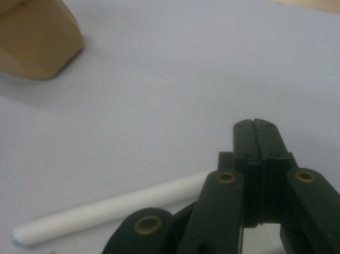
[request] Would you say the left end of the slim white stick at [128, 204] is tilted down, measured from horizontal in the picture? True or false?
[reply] true
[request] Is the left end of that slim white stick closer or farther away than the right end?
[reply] farther away
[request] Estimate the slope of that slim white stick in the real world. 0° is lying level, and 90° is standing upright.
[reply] 0°
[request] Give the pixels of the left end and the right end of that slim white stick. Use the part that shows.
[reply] [13, 239] and [210, 180]
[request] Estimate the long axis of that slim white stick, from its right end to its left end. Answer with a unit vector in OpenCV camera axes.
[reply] [-0.96, 0.26, 0.10]
